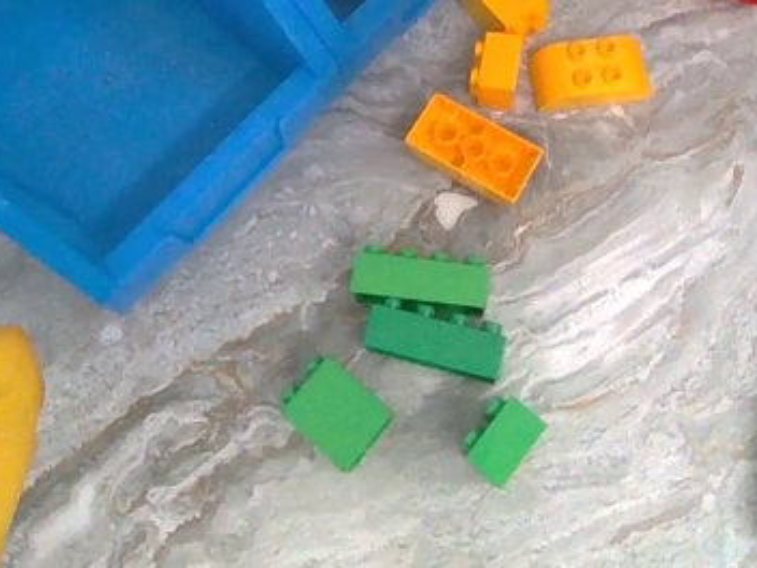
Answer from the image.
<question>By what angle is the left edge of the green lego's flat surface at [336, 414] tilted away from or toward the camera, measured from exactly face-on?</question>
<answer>Away from the camera by 7°.</answer>
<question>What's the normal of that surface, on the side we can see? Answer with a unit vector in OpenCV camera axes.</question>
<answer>x=-0.08, y=-0.16, z=-0.98</answer>
